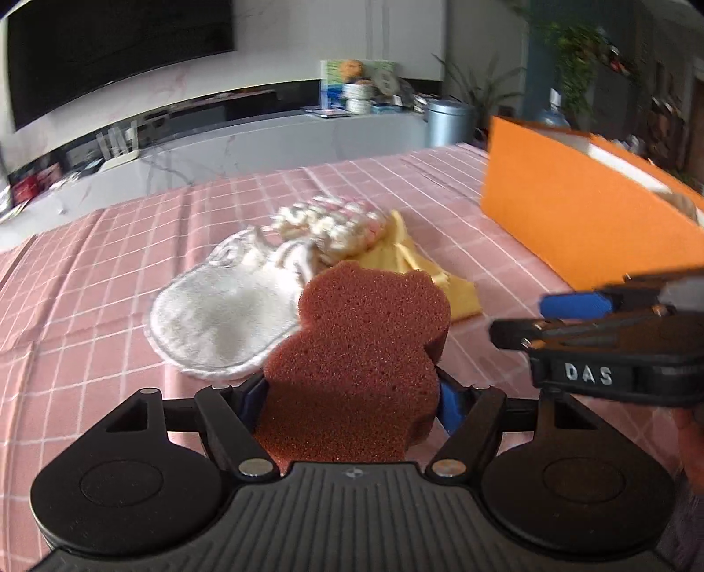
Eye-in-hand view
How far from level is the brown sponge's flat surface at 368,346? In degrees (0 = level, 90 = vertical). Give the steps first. Normal (right, down, forward): x=0.00, y=-0.70, z=-0.72
Up: x=-0.01, y=-0.78, z=-0.63
Result: 7°
